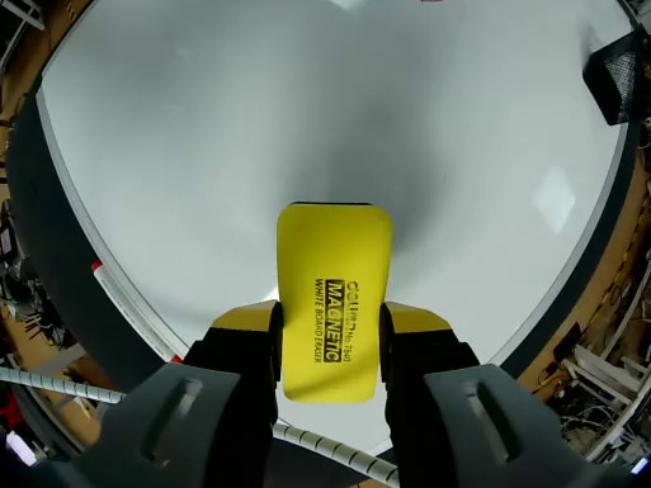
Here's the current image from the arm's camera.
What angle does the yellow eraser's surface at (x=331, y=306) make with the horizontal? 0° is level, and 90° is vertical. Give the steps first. Normal (right, down, forward): x=-0.03, y=0.22, z=-0.98
Up: x=-0.01, y=0.18, z=-0.98
Result: 3°
